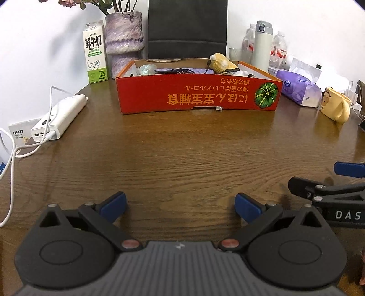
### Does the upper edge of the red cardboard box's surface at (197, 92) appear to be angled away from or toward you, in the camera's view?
Toward

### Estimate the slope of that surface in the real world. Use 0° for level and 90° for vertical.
87 degrees

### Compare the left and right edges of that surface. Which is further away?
Right

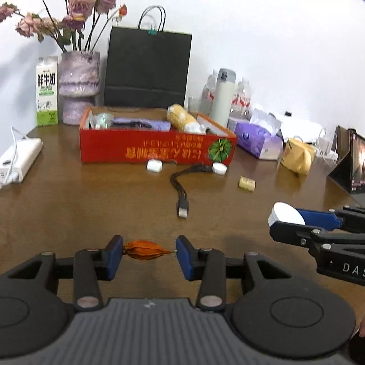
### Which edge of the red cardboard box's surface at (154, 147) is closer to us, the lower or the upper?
Upper

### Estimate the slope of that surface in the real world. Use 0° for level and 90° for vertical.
87 degrees

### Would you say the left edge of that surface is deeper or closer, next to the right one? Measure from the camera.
Closer

